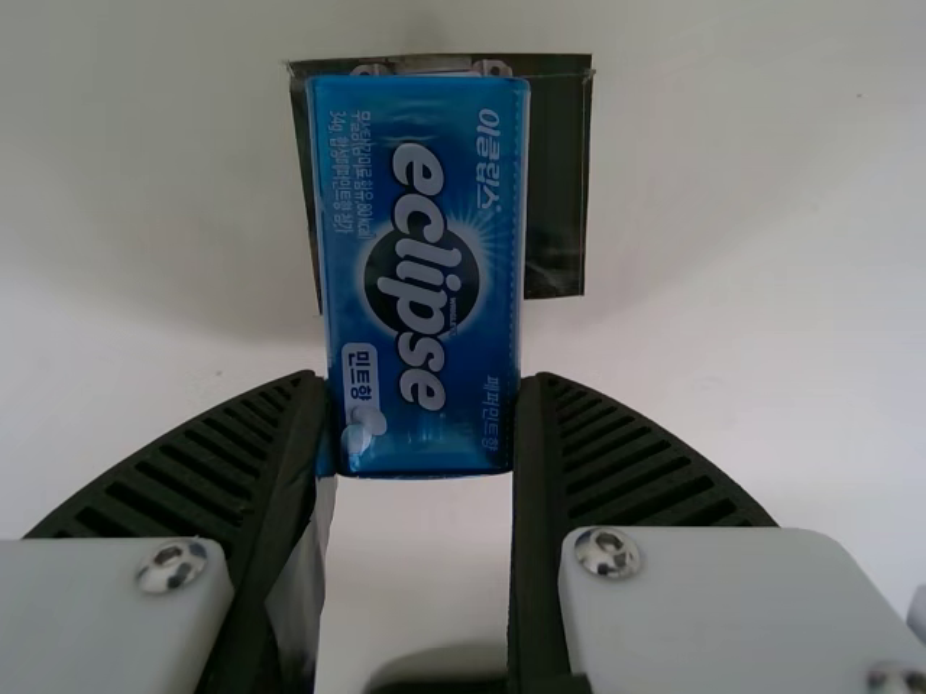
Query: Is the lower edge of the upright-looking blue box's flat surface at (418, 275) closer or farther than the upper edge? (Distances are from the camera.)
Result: Farther
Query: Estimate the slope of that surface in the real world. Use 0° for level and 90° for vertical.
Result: 7 degrees
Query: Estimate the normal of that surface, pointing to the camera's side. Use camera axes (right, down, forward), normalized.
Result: [0.05, 0.28, -0.96]
